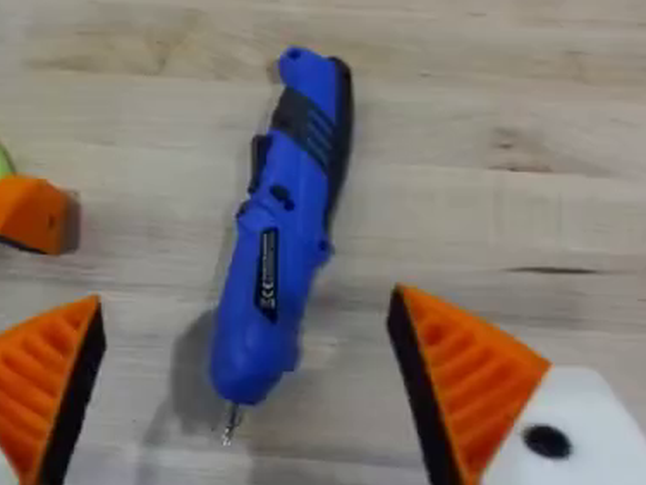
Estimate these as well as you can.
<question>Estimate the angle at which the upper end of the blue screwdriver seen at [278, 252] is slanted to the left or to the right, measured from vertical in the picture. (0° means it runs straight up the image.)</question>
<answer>to the right by 15 deg</answer>
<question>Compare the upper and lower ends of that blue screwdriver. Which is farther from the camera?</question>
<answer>the upper end</answer>
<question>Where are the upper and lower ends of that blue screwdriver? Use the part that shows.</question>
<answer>[331, 54] and [228, 443]</answer>
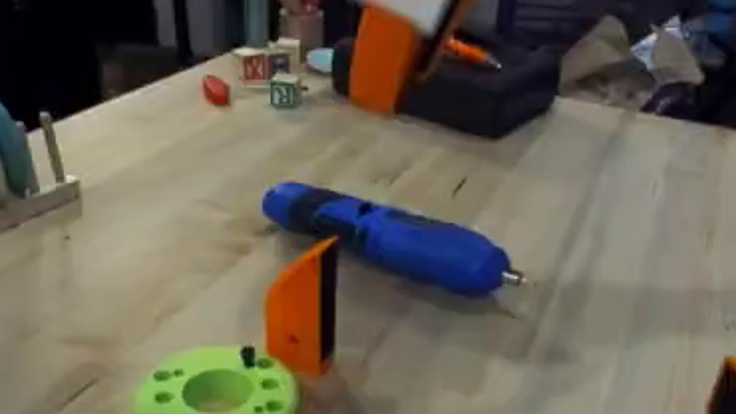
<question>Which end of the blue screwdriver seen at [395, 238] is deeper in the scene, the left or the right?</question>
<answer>the left end</answer>
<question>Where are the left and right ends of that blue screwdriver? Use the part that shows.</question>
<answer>[265, 192] and [522, 283]</answer>
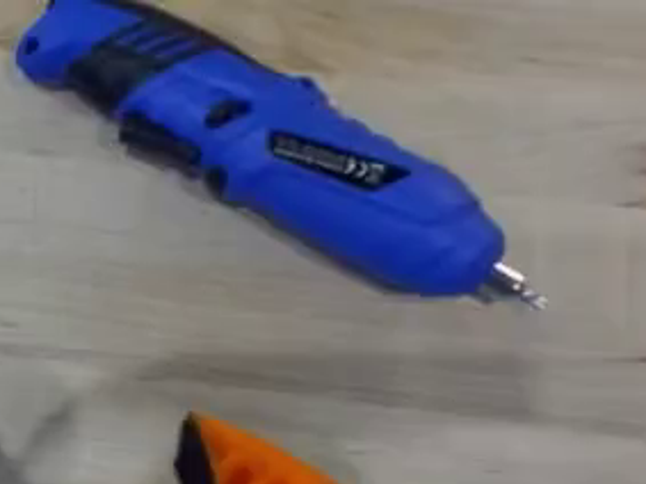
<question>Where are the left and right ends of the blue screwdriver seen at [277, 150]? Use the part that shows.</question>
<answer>[37, 9] and [543, 308]</answer>
